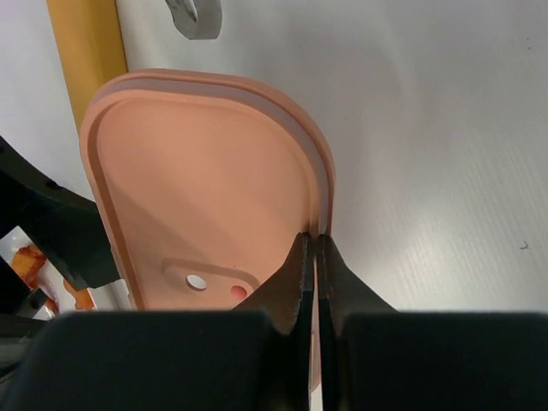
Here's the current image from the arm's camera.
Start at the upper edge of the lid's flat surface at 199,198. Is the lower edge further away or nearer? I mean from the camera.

further away

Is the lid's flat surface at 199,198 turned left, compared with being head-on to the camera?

yes

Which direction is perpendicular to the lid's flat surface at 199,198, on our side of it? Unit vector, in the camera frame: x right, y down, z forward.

[-0.30, 0.53, -0.79]

